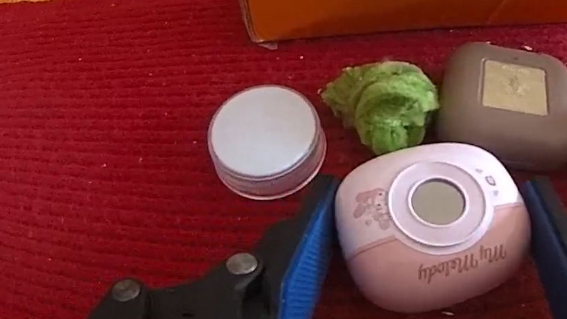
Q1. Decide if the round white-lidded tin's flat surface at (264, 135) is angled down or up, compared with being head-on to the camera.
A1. Up

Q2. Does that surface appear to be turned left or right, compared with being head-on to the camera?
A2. Left

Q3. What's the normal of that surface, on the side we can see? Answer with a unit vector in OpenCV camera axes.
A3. (-0.16, -0.53, -0.83)

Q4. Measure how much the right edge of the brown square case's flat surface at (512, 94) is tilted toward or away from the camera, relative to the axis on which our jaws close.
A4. 4 deg away from the camera

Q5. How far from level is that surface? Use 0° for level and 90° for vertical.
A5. 1 deg

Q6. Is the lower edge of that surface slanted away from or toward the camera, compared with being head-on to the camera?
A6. Toward the camera

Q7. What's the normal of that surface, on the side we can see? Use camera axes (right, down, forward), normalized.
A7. (-0.19, -0.53, -0.82)

